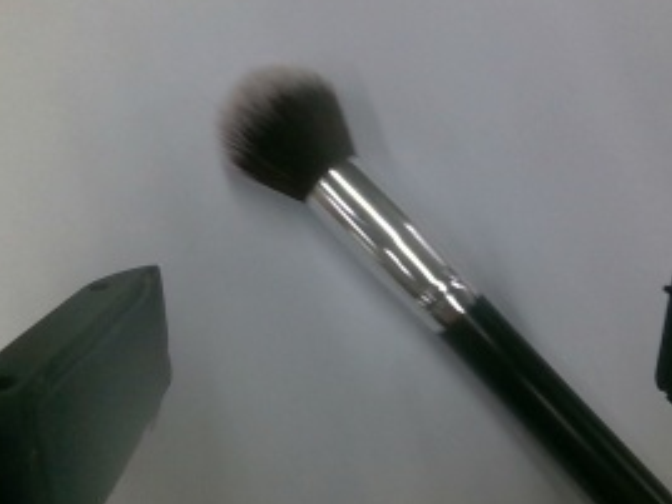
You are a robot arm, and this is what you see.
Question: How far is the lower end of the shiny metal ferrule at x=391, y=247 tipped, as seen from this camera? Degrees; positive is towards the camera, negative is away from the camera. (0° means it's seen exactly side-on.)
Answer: 1

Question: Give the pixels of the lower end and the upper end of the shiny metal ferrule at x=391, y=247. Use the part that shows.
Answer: x=459, y=317 and x=323, y=178

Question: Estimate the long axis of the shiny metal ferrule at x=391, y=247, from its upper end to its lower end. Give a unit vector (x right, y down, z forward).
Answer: [0.69, 0.72, -0.08]

